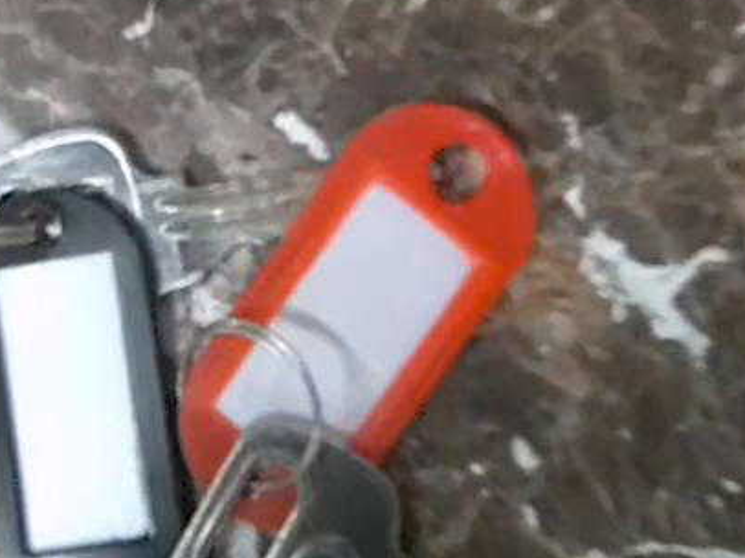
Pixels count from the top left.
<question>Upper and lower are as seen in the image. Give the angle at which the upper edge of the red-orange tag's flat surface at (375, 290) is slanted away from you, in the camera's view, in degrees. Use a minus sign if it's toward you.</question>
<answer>-6</answer>
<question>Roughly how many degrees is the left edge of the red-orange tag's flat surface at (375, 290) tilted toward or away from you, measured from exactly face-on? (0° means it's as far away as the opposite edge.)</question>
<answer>Away from me by 2°.</answer>
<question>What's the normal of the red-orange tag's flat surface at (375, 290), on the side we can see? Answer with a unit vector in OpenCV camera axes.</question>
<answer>(-0.04, 0.10, -0.99)</answer>
